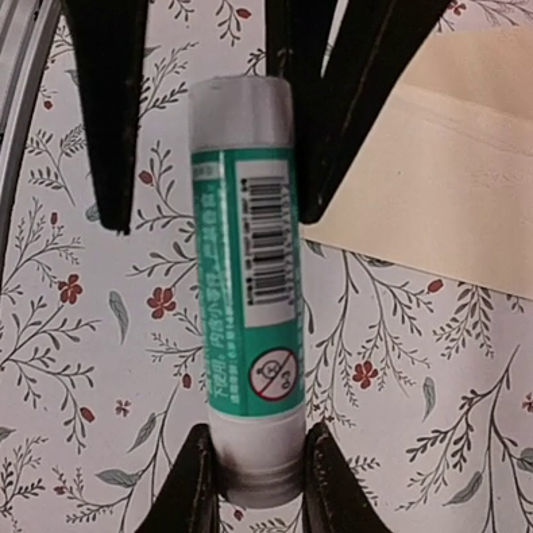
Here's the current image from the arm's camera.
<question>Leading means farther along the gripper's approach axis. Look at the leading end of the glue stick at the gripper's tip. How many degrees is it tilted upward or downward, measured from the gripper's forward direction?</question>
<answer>67° up</answer>
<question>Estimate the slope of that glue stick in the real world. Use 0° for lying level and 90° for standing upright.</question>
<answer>16°</answer>
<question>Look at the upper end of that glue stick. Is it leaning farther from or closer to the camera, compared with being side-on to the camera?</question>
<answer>Closer</answer>
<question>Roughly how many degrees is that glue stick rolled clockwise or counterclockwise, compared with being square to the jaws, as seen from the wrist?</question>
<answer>2° CCW</answer>
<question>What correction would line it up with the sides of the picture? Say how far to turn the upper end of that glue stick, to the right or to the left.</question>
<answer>Turn it 3° right</answer>
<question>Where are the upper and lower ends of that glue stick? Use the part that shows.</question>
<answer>x=237, y=77 and x=262, y=508</answer>
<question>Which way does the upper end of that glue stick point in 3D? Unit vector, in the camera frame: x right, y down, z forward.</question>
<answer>(-0.05, -0.99, -0.16)</answer>
